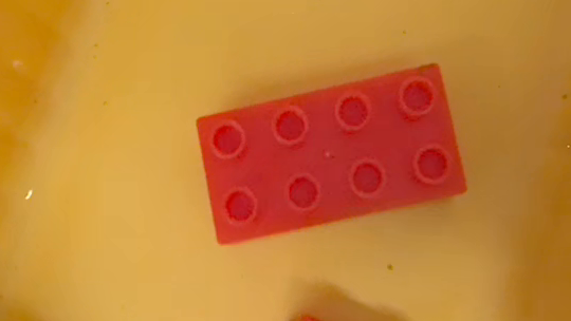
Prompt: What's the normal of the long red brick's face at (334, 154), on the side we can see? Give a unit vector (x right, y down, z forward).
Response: [-0.04, -0.05, -1.00]

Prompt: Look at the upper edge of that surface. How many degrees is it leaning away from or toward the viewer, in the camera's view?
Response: away by 3 degrees

